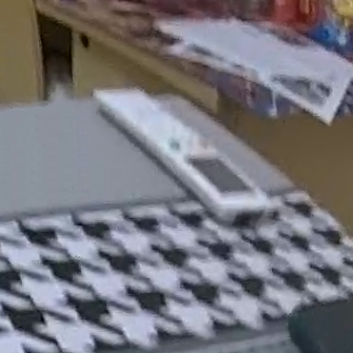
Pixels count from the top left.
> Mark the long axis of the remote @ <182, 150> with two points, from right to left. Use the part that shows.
<259, 221> and <99, 85>
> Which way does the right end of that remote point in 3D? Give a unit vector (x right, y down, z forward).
x=0.54, y=0.45, z=-0.71
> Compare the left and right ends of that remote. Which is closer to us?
The right end
